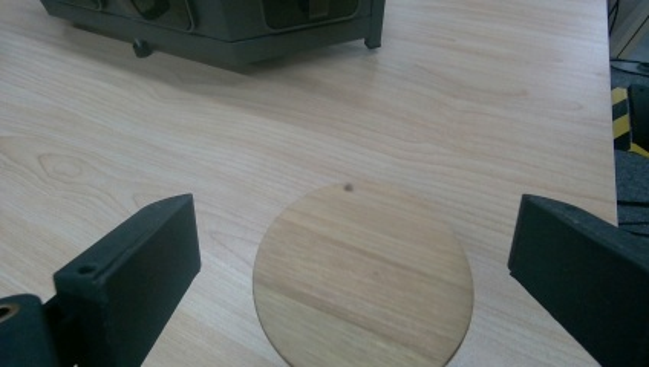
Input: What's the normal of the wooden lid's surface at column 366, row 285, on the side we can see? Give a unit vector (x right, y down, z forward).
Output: x=-0.03, y=-0.58, z=-0.82
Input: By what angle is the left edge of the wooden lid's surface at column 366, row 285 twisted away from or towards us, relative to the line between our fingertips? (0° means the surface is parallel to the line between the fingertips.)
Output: 2° away
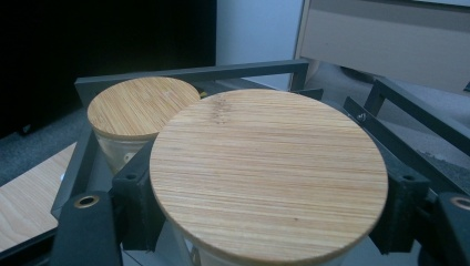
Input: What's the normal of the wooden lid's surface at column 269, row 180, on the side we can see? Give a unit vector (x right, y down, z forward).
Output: x=0.01, y=-0.74, z=-0.67
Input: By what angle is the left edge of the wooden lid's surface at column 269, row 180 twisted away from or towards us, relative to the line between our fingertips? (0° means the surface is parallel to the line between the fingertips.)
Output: 0°
